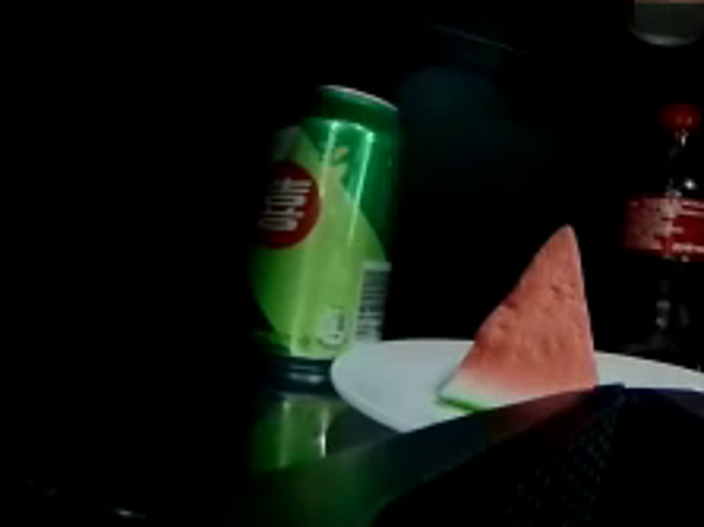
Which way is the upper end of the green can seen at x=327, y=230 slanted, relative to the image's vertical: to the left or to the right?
Right
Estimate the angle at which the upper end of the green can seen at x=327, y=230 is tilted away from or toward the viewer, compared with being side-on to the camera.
Away by 6°
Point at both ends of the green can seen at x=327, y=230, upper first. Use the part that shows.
x=353, y=91 and x=311, y=376
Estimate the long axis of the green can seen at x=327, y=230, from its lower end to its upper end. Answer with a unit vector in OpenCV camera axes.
[0.12, -0.99, 0.04]
